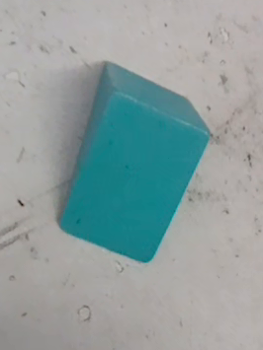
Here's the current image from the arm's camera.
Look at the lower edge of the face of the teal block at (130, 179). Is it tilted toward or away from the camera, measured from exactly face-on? Away from the camera
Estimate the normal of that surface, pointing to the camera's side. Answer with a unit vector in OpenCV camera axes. (0.09, 0.27, -0.96)
